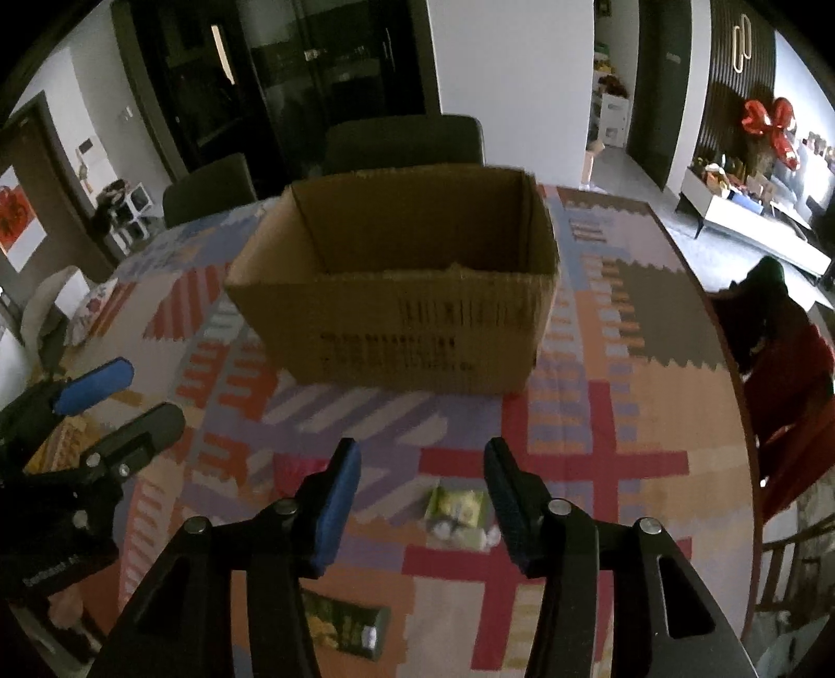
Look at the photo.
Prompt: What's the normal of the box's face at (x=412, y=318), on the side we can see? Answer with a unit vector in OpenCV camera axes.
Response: [-0.14, 0.82, -0.56]

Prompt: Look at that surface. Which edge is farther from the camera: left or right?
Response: left

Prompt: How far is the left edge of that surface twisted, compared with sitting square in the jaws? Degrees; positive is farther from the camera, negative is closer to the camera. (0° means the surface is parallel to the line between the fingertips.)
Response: 8

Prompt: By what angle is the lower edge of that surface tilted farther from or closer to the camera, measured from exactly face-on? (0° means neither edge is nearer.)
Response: 52 degrees farther

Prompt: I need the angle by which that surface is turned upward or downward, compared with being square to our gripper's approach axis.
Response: 44 degrees down

